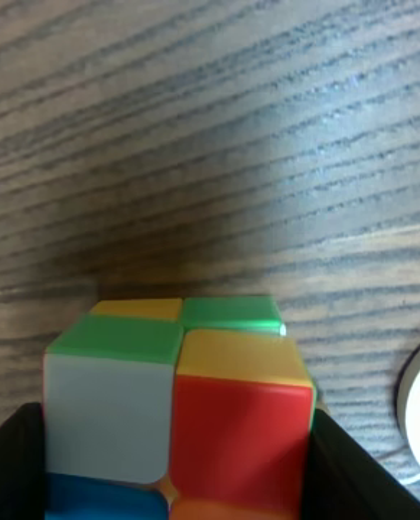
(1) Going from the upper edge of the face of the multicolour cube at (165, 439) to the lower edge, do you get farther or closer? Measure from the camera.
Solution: Farther.
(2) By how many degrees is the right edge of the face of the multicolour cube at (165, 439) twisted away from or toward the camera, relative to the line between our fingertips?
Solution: Toward by 6°.
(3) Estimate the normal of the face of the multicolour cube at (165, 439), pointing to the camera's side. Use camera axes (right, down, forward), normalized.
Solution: [-0.05, 0.13, -0.99]
